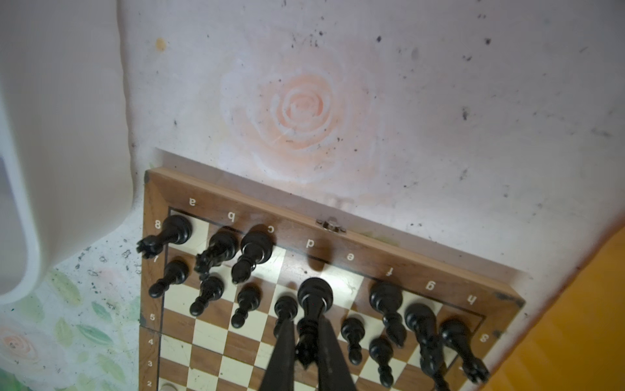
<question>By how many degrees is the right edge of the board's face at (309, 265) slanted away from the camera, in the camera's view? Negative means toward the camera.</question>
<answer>-7</answer>
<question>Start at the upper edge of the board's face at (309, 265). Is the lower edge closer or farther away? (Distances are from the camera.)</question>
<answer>farther away</answer>
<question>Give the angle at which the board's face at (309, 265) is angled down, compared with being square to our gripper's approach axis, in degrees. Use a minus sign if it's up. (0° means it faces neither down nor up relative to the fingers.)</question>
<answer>-8</answer>
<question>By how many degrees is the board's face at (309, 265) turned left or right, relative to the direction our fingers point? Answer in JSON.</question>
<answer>{"direction": "left", "degrees": 8}</answer>
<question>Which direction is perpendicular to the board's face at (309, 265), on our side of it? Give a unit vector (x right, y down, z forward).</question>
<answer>(-0.09, 0.27, -0.96)</answer>
